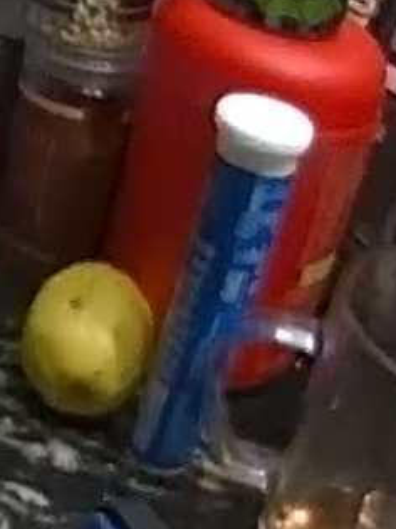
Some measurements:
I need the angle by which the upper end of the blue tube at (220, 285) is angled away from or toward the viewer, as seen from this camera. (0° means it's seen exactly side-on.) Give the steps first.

Ends: upper (274, 96); lower (154, 470)
Axis, lower to upper (right, down, forward): x=0.26, y=-0.83, z=-0.50
Result: 31 deg toward

